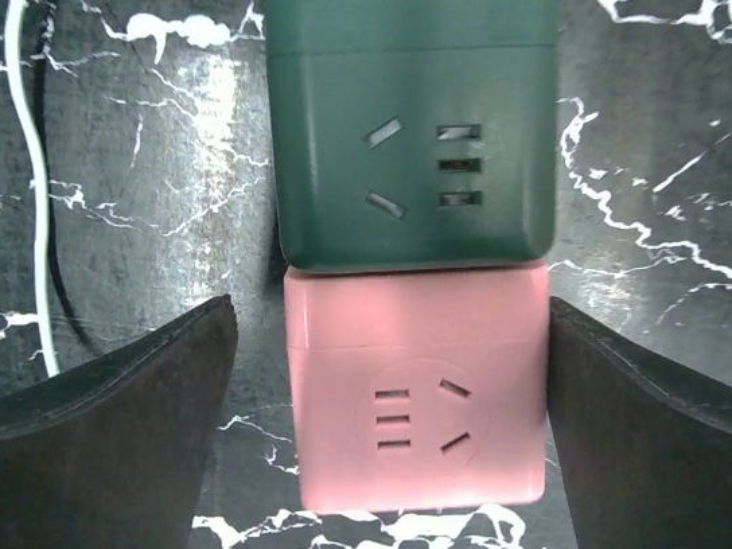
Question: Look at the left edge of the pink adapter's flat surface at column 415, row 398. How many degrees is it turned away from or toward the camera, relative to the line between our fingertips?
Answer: 1 degree toward the camera

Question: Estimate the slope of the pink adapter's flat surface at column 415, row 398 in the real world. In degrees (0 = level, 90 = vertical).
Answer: 6 degrees

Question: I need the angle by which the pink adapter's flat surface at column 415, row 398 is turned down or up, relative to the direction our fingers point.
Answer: 42 degrees up

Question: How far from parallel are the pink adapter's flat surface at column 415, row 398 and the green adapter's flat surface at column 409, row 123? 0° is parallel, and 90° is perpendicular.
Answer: 1 degree

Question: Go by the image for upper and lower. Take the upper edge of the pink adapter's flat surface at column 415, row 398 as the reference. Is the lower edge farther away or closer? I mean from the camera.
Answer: farther away

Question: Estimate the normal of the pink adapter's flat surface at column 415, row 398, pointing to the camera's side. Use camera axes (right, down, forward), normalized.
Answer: (-0.01, 0.22, -0.98)

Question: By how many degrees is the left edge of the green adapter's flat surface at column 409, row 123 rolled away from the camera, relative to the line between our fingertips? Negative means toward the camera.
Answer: 0

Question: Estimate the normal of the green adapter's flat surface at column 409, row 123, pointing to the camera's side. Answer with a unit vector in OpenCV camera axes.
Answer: (-0.02, 0.23, -0.97)

